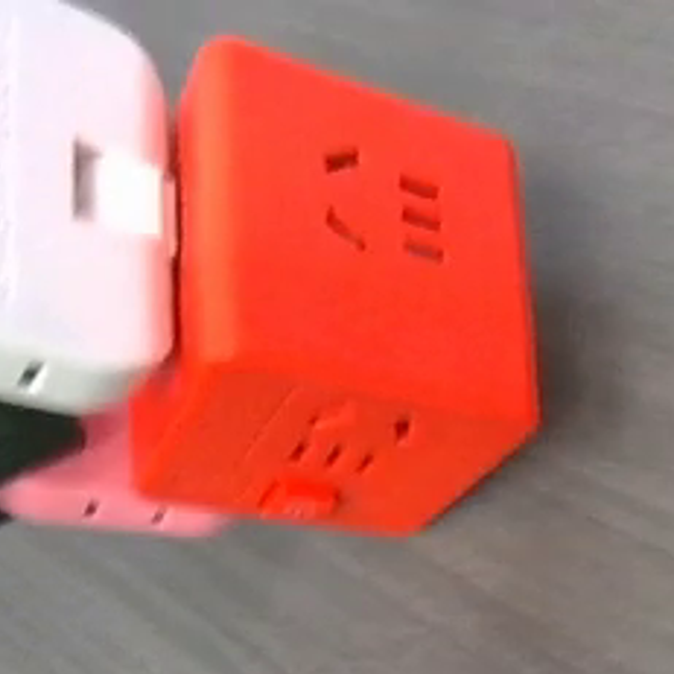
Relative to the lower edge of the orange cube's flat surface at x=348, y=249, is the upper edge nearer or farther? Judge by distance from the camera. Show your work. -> Normal (right, down, forward): (0.38, -0.47, -0.80)
Result: Farther
